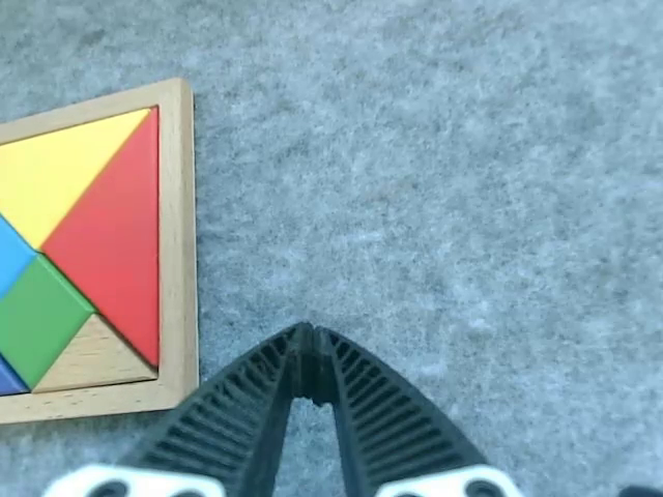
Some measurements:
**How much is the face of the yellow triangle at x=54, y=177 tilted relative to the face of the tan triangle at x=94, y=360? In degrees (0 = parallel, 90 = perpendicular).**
4°

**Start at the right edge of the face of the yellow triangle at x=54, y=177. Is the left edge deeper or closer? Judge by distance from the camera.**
deeper

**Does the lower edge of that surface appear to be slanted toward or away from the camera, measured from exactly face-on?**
toward

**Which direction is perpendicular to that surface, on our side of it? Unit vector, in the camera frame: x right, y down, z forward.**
[-0.26, -0.26, -0.93]

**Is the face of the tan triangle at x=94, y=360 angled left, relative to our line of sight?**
yes

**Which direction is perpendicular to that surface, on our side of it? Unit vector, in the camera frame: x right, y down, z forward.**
[-0.25, -0.19, -0.95]

